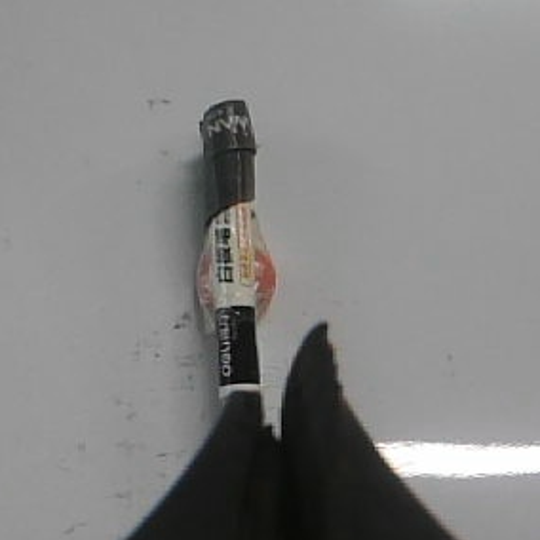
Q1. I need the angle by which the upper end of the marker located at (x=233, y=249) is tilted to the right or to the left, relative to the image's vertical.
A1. 2 degrees to the left

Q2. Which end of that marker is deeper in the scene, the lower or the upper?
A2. the upper end

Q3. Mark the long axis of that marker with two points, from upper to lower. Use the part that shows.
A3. (x=227, y=102) and (x=239, y=397)

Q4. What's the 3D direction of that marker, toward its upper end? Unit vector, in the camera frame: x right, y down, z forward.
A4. x=-0.05, y=-0.97, z=0.25

